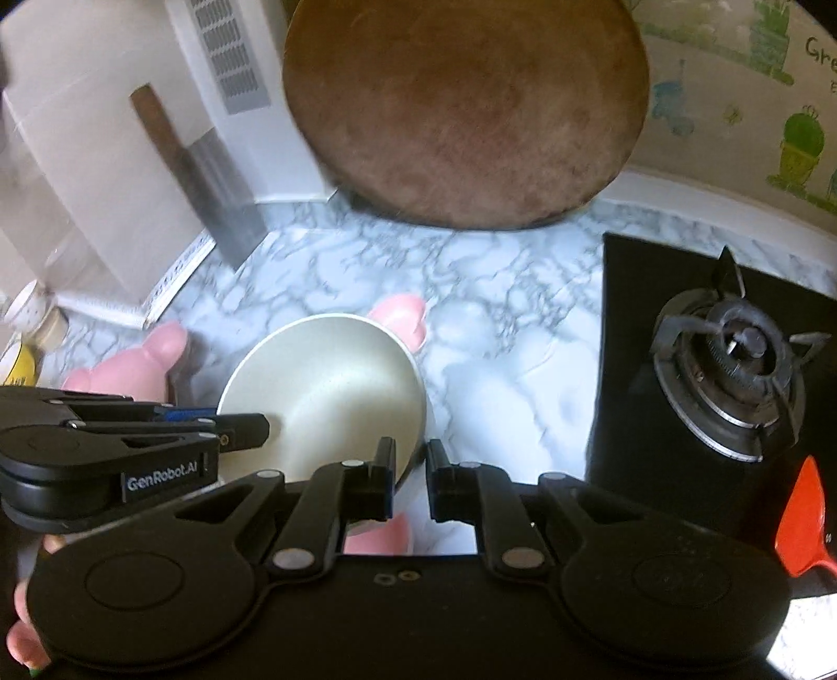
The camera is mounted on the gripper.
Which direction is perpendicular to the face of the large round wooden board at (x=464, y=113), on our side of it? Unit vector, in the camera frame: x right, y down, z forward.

(-0.21, 0.82, -0.53)

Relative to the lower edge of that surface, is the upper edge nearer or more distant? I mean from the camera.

Nearer

